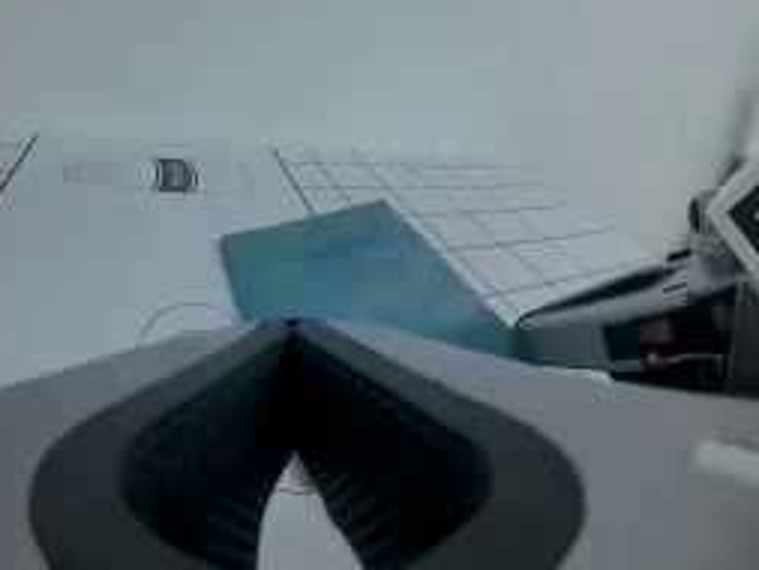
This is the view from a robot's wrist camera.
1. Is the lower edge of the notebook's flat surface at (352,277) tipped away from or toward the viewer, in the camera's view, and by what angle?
49 deg toward
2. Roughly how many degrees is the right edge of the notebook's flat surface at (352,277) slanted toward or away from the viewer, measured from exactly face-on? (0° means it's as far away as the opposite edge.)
2 deg away
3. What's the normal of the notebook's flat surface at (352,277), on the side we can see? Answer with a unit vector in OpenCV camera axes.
[0.06, -0.75, -0.66]
